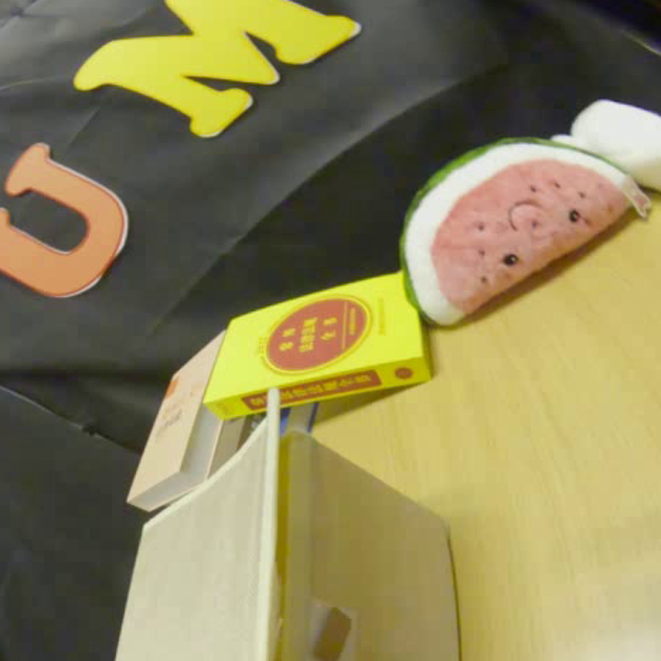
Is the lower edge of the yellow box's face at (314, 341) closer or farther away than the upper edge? Closer.
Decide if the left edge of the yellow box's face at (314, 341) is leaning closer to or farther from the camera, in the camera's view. Farther.
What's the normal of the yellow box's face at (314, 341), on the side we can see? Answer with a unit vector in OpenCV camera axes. [-0.41, -0.69, -0.59]
